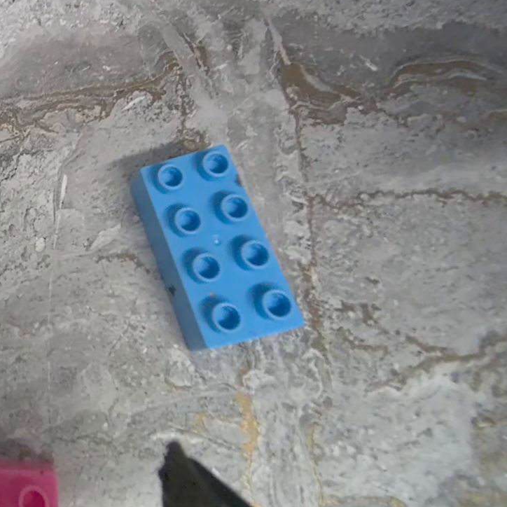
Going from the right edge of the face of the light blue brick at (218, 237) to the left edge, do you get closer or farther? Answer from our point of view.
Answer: Closer
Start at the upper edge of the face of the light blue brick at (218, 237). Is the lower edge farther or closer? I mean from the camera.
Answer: Closer
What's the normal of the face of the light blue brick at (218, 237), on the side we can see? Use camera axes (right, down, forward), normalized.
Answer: (0.35, -0.24, -0.90)
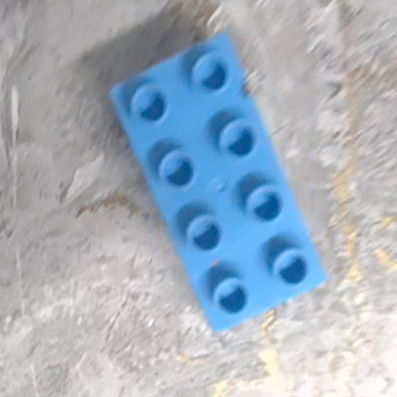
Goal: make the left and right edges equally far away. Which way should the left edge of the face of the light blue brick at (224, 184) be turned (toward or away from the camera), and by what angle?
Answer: Turn it away from the camera by 7 deg
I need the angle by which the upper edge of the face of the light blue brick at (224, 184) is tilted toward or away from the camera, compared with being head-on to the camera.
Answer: Toward by 5 deg
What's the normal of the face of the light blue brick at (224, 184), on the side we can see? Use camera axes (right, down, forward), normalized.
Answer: (0.09, 0.11, -0.99)
